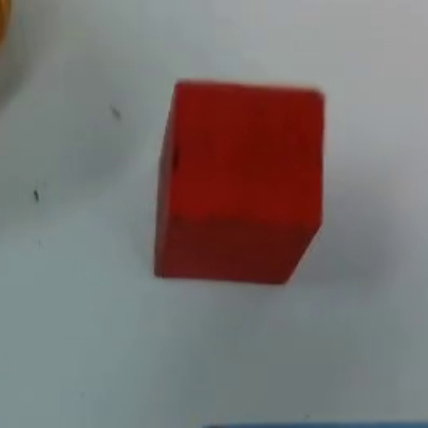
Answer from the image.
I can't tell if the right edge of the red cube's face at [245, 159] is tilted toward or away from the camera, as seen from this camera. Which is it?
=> Away
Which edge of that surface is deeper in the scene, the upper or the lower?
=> Upper
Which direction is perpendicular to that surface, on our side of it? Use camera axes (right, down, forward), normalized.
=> (0.14, -0.43, -0.89)
